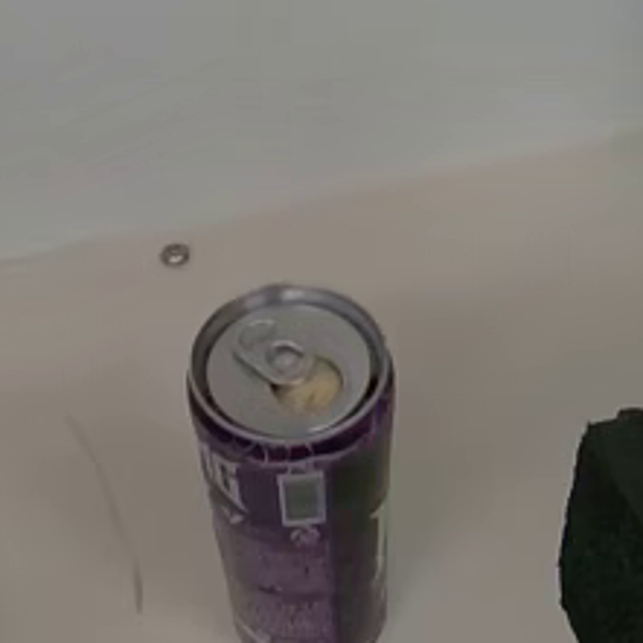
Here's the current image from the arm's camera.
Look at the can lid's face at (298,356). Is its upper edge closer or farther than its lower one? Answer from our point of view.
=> Farther
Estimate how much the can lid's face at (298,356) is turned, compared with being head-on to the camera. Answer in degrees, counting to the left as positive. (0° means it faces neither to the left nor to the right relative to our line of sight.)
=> 1
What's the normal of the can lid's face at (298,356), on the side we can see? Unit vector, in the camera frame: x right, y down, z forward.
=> x=0.01, y=-0.57, z=-0.82
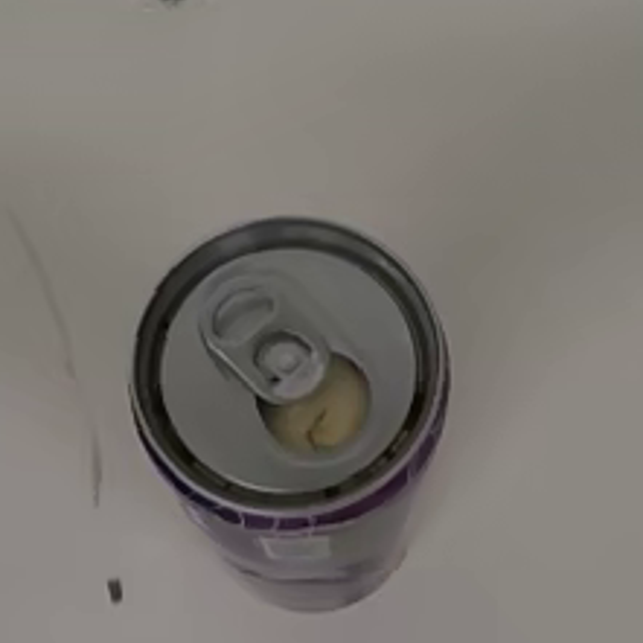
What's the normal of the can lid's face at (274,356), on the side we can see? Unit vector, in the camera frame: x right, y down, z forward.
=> x=0.01, y=-0.22, z=-0.97
